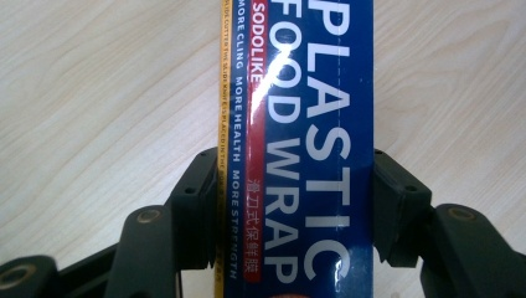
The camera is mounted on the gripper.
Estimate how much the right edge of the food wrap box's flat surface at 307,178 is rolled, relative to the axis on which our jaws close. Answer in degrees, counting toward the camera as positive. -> -6
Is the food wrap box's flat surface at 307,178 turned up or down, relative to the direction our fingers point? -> up
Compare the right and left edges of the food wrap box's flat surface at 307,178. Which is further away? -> right
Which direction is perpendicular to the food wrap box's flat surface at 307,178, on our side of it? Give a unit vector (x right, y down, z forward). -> [0.10, -0.09, -0.99]
